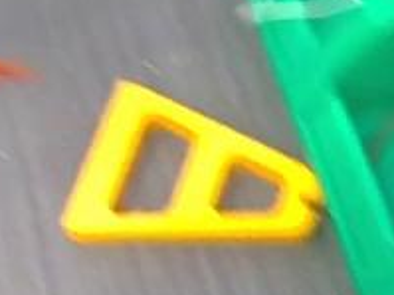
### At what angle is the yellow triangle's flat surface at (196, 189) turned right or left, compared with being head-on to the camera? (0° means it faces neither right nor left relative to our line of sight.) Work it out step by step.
Normal (right, down, forward): [-0.08, -0.51, -0.86]
Result: Left by 5 degrees

